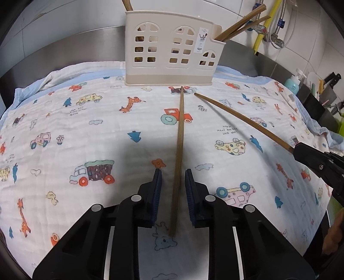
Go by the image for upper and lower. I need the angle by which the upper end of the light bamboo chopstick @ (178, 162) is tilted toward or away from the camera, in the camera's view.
42° away
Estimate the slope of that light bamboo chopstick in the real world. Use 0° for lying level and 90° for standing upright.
1°
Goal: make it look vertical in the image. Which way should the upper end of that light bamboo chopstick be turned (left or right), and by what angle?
Turn it 4° left
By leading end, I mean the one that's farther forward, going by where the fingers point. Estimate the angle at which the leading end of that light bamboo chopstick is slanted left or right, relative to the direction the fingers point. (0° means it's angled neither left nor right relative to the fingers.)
6° right
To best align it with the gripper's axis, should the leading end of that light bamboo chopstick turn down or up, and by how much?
Turn it 36° down
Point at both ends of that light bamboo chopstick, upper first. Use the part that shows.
(183, 86) and (172, 236)
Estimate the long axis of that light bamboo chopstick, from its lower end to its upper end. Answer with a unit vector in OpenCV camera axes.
(0.09, -0.78, 0.62)
